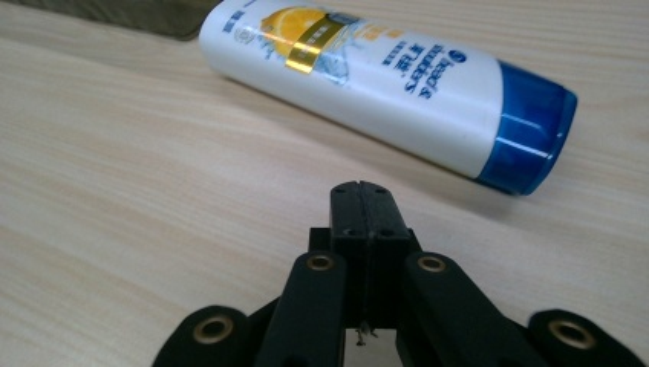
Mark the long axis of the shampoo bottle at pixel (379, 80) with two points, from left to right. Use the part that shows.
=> (203, 18) and (565, 146)
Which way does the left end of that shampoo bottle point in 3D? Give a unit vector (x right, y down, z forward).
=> x=-0.84, y=-0.42, z=0.33
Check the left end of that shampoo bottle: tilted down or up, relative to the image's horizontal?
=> up
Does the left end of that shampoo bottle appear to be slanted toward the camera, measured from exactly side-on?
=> no
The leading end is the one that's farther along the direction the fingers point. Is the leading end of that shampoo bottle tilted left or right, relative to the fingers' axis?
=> left
